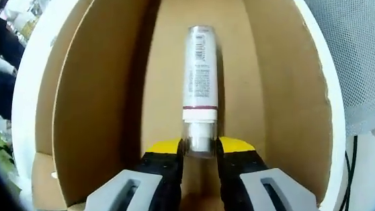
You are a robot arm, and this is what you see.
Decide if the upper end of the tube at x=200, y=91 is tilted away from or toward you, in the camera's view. Away from me.
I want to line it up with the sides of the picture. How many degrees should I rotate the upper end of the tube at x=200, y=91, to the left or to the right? 0°.
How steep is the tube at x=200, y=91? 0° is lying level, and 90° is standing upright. 2°.
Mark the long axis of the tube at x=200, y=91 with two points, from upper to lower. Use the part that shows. x=200, y=25 and x=200, y=157
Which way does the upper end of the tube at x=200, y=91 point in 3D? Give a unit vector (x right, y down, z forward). [0.02, -0.99, 0.11]
